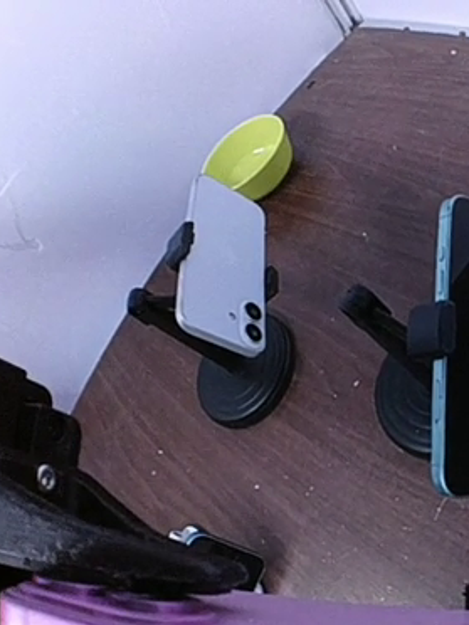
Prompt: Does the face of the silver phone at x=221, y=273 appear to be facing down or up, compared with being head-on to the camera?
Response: Up.

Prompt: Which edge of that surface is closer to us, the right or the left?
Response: Left.

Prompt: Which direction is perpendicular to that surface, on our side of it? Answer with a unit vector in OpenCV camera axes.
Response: [0.59, -0.49, -0.64]

